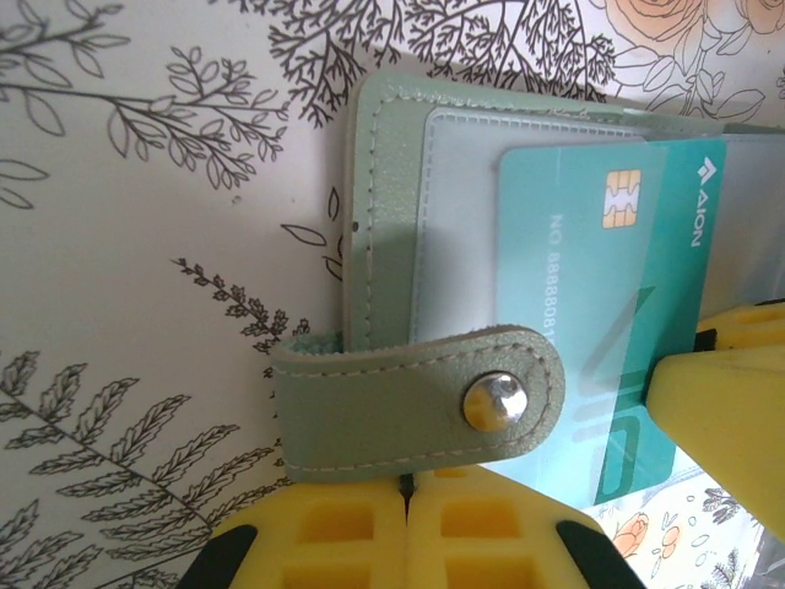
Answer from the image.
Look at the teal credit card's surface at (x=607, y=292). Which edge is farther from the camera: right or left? right
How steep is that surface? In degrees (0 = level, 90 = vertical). 5°
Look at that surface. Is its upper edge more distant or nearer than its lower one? nearer
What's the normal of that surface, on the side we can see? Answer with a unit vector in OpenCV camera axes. x=0.38, y=0.28, z=-0.88
